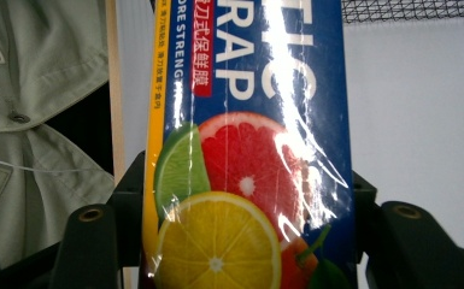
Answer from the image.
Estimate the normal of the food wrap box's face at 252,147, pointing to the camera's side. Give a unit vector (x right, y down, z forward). x=0.08, y=-0.14, z=-0.99
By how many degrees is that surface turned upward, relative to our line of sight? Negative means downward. 7
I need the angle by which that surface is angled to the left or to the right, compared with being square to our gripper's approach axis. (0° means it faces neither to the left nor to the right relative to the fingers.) to the left by 1 degree
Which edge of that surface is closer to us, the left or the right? the left edge
